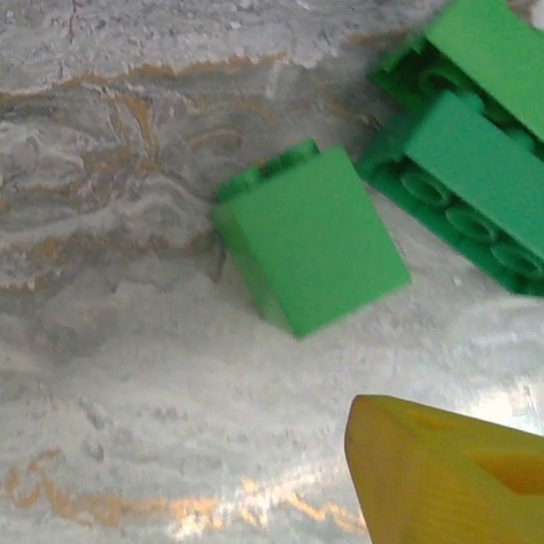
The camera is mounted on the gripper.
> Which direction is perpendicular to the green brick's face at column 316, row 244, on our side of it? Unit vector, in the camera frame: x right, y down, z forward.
(0.25, 0.06, -0.97)
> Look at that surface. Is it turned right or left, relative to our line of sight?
Right.
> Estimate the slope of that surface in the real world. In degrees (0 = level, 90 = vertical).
1°.
